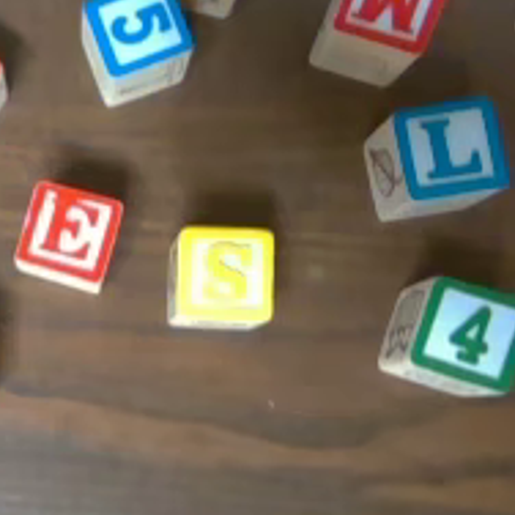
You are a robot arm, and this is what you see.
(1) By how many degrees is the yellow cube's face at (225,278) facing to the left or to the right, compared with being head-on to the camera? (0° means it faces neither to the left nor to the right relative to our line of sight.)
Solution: Right by 7°.
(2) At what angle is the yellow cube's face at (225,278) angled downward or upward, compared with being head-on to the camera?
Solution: Up by 6°.
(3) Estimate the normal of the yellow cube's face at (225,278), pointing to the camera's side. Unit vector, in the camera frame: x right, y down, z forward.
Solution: (0.16, -0.13, -0.98)
